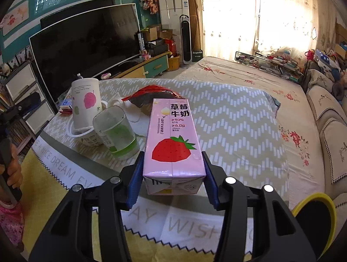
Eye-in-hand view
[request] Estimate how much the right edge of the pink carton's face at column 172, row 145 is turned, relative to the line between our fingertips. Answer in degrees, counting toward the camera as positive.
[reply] -1
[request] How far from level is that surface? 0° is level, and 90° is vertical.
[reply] 11°
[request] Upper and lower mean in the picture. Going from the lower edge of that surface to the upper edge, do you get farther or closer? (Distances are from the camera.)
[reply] farther
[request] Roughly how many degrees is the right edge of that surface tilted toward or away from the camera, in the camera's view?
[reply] 2° away
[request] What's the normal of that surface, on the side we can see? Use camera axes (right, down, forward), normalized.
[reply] x=0.03, y=-0.73, z=-0.68
